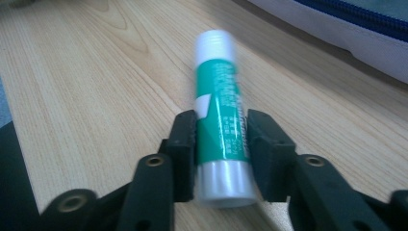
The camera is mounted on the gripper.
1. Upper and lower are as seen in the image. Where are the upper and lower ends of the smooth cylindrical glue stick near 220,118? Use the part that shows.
213,30 and 228,207
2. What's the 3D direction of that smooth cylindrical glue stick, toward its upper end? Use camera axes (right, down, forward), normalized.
[-0.03, -0.86, 0.50]
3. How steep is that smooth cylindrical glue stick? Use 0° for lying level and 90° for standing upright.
2°.
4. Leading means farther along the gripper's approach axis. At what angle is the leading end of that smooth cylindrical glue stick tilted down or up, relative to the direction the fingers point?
Up by 42°.
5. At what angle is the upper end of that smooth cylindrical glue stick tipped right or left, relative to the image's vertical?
Left by 5°.
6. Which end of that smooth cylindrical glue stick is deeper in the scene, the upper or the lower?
Upper.
